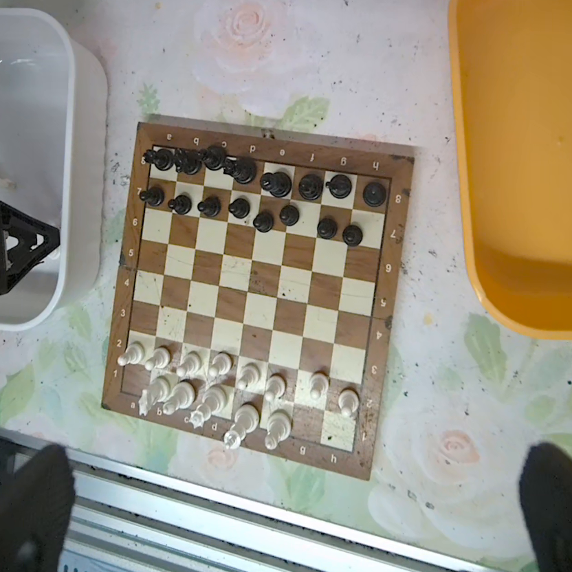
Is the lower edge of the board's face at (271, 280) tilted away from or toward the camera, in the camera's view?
Away from the camera
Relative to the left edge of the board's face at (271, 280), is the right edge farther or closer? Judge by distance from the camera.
Closer
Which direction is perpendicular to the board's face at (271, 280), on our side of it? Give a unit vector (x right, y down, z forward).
[-0.23, 0.15, -0.96]
